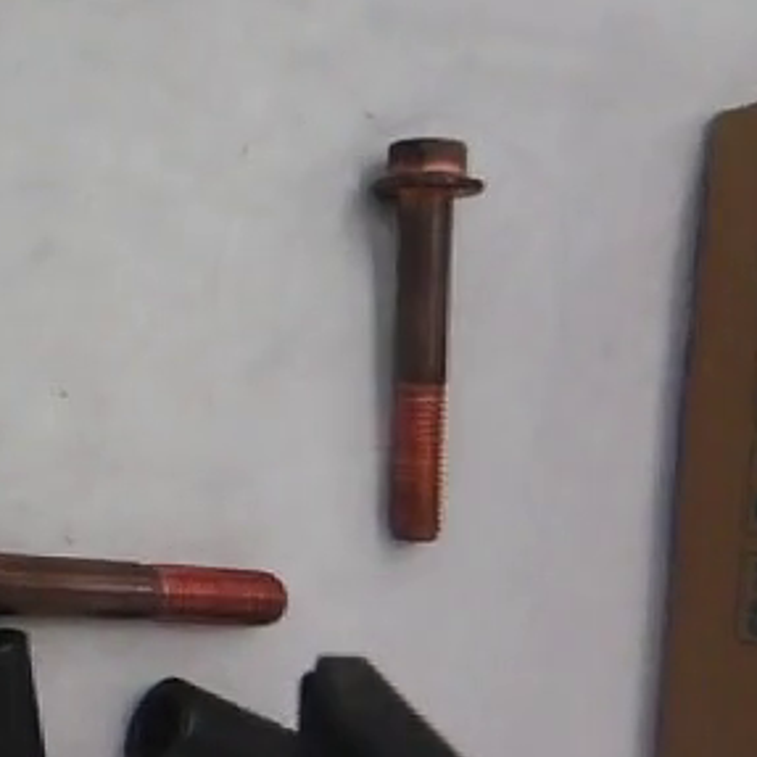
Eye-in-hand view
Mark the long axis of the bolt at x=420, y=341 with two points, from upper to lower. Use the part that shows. x=428, y=138 and x=413, y=540
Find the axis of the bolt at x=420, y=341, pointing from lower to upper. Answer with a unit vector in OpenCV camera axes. x=0.03, y=-1.00, z=0.01
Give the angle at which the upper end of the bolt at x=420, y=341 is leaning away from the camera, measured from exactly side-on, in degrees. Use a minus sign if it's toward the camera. 3
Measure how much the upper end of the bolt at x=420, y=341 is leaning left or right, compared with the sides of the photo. Right by 2 degrees.
